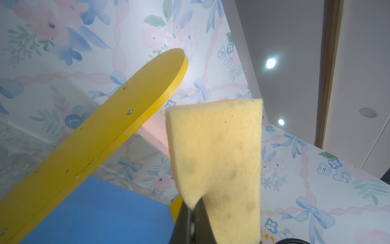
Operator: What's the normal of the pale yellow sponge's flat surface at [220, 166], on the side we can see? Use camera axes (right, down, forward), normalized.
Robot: x=0.32, y=0.13, z=-0.94
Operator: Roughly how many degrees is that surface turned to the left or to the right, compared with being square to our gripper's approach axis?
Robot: Right by 18°.
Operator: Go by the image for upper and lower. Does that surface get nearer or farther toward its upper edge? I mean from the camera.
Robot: Nearer.
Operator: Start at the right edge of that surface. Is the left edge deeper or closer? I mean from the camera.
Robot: Closer.
